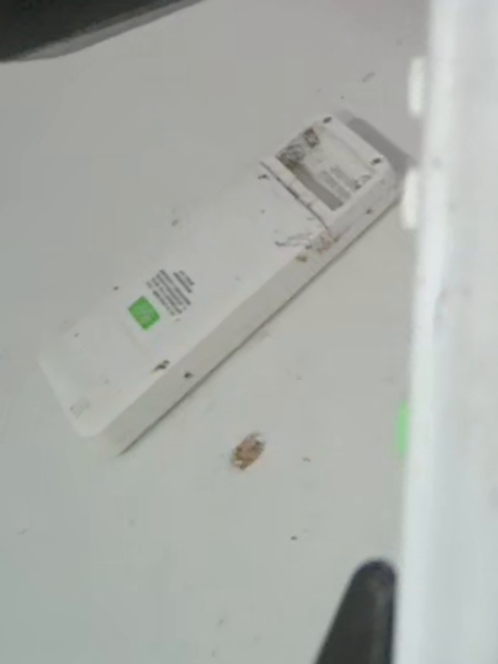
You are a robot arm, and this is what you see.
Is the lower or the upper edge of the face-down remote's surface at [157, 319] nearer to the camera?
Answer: The lower edge
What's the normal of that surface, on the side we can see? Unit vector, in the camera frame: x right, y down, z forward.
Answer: x=-0.39, y=-0.55, z=-0.74
